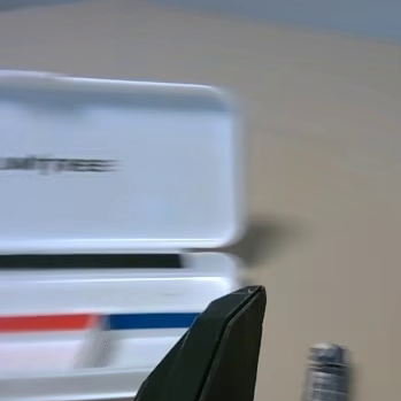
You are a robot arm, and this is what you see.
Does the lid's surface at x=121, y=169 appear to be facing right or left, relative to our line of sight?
Left.

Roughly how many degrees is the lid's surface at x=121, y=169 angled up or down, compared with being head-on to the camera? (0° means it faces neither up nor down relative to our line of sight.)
Down by 7°.

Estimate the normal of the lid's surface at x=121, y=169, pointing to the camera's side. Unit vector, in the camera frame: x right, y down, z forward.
(-0.18, 0.17, -0.97)

